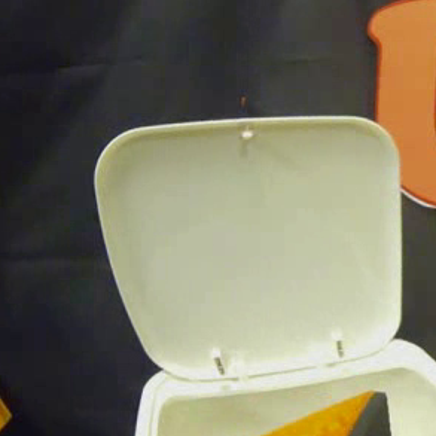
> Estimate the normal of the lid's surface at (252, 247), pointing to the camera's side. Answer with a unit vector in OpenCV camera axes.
(-0.03, 0.22, -0.98)
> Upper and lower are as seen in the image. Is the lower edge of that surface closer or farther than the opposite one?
farther
